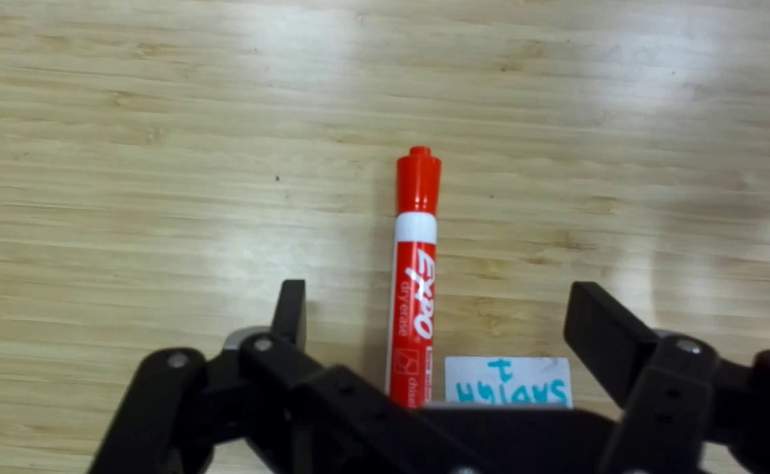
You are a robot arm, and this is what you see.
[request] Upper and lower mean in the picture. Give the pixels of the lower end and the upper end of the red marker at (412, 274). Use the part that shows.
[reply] (408, 407) and (416, 146)
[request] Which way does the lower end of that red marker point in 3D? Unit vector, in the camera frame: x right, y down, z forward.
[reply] x=-0.04, y=0.98, z=-0.20
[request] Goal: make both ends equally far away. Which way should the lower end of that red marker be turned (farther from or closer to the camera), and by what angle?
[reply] Turn it 8 deg farther from the camera.
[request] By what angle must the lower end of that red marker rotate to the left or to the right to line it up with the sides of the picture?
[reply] Turn it 2 deg to the right.
